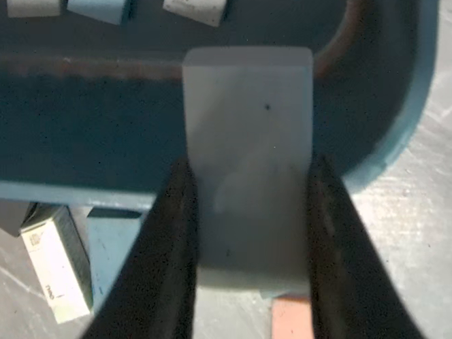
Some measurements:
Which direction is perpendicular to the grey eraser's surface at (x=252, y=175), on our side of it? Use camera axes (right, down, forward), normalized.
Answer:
(-0.09, 0.31, -0.95)
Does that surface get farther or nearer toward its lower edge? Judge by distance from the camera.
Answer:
Farther.
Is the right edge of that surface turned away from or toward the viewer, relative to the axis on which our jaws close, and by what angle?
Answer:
Toward by 2°.
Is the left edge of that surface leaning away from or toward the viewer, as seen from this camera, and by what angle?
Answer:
Away by 2°.
